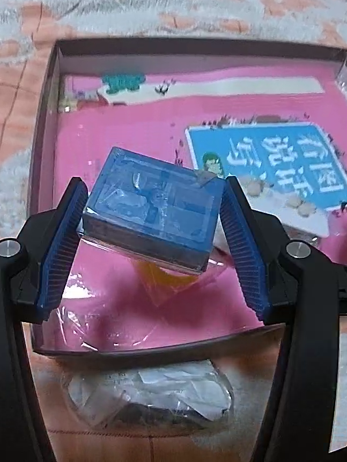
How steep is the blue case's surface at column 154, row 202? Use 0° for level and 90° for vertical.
3 degrees.
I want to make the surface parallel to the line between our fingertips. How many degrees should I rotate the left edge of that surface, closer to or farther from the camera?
Turn it farther from the camera by 6 degrees.
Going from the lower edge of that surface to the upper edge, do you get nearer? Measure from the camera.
No.
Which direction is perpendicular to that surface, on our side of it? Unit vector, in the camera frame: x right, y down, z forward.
[0.17, -0.38, -0.91]
